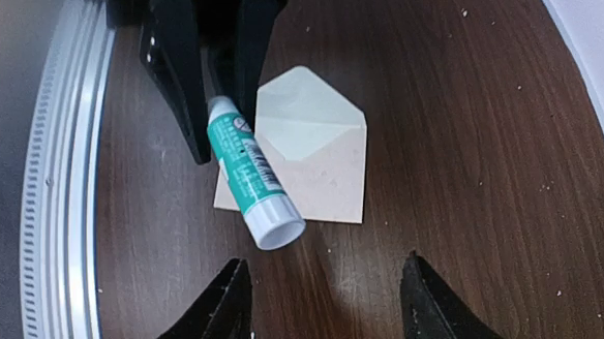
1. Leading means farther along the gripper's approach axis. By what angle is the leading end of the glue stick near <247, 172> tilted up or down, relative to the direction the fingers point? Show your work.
Ends: upper <215, 97>; lower <283, 246>
Axis, lower to upper (right, down, forward): (-0.43, -0.74, 0.52)
Fingers: (0.05, -0.60, 0.80)
Result: up by 20 degrees
